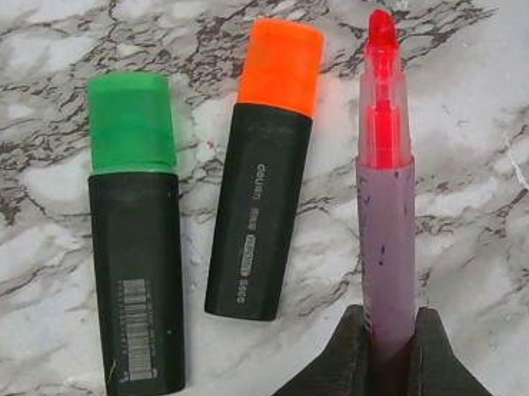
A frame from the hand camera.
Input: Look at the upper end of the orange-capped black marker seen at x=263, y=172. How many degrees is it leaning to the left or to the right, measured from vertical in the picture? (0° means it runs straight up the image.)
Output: 9 degrees right
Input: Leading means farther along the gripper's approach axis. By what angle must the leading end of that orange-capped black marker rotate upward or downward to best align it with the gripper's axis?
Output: Turn it 35 degrees down
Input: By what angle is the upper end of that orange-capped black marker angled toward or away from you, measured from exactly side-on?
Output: 11 degrees away
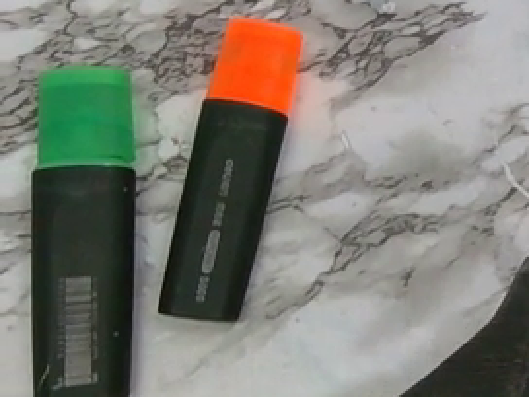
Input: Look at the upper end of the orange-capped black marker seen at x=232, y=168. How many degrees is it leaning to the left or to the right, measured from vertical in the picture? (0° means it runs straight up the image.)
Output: 14 degrees right
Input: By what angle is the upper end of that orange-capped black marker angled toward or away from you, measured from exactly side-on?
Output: 13 degrees away
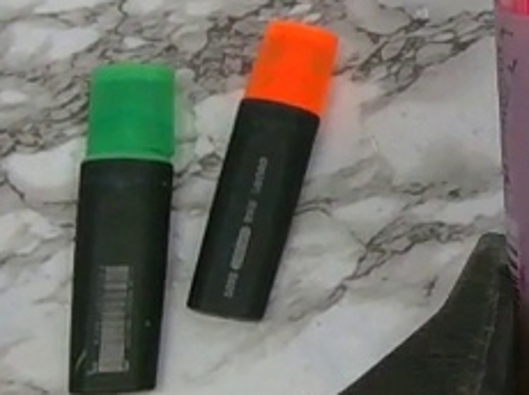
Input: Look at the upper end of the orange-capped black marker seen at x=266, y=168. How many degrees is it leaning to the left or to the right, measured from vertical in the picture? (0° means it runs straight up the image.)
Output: 18 degrees right
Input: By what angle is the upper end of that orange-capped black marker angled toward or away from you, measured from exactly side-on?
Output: 15 degrees away
